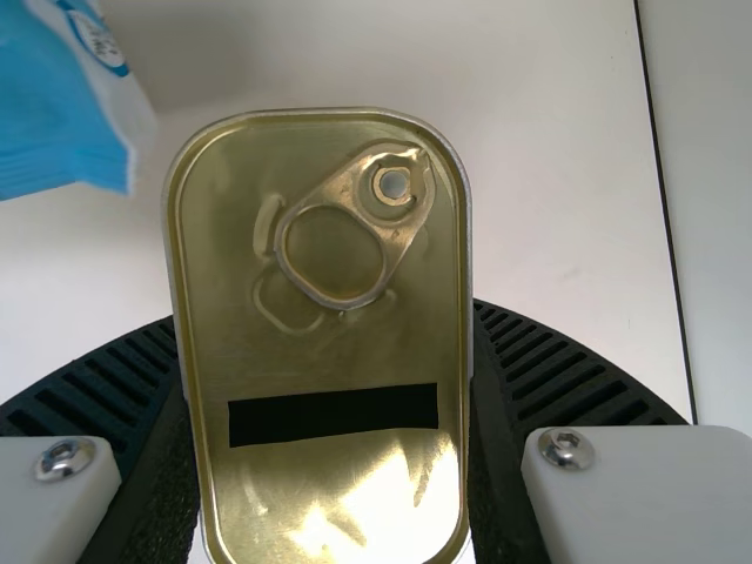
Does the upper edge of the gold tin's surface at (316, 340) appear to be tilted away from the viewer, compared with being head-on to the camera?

nope

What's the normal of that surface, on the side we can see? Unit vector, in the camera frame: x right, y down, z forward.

x=0.10, y=0.14, z=-0.98

